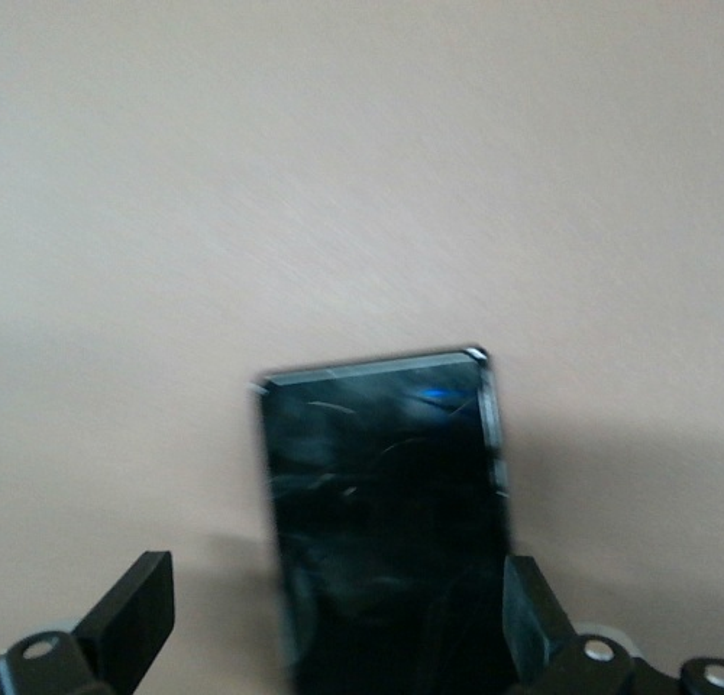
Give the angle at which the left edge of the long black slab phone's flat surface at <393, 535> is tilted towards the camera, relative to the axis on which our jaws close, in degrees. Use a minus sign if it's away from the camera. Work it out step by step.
Normal (right, down, forward): (-0.13, -0.01, -0.99)
Line between the fingertips: (1.00, -0.02, -0.03)
Result: -6
